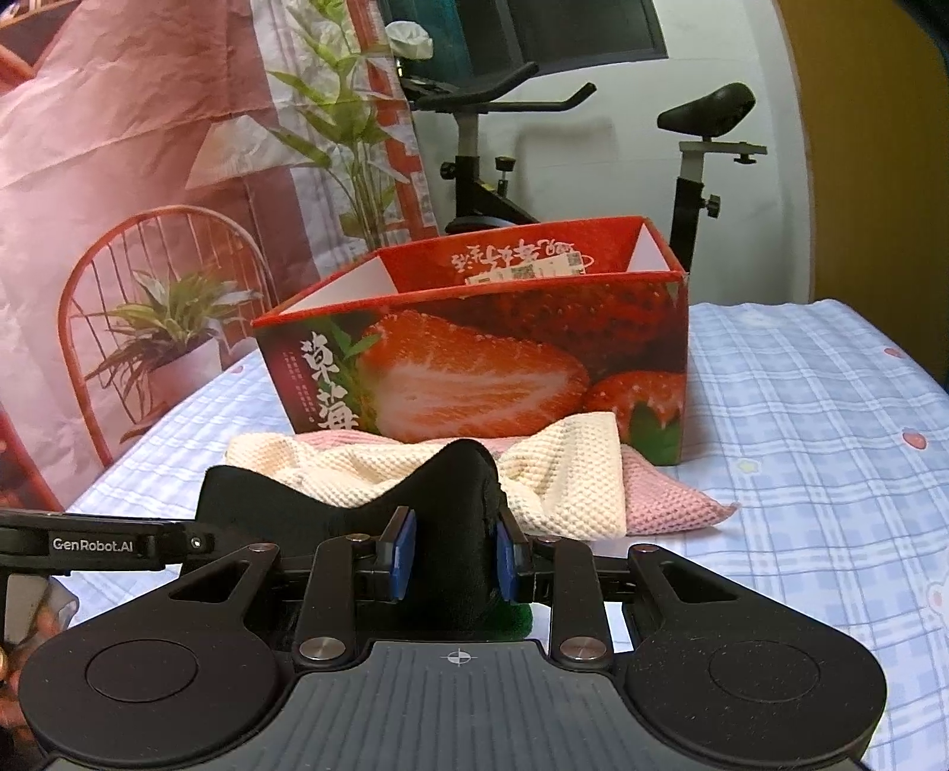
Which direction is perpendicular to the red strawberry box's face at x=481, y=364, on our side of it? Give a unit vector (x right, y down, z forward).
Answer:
x=-0.28, y=0.49, z=-0.83
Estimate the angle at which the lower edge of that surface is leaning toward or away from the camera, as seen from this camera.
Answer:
28° away
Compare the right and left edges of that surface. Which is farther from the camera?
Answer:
left
